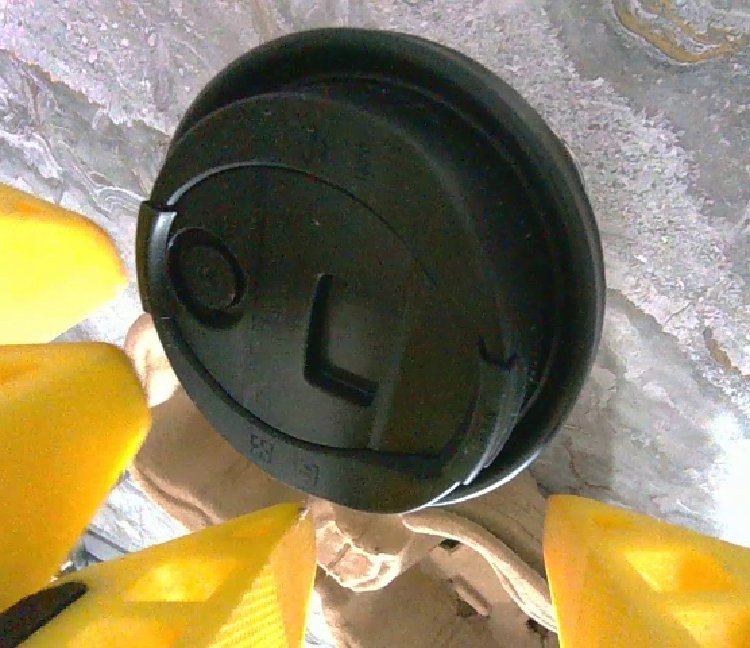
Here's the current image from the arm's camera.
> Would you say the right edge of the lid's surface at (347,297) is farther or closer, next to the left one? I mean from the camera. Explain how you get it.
Normal (right, down, forward): [-0.47, 0.37, -0.80]
Result: Closer
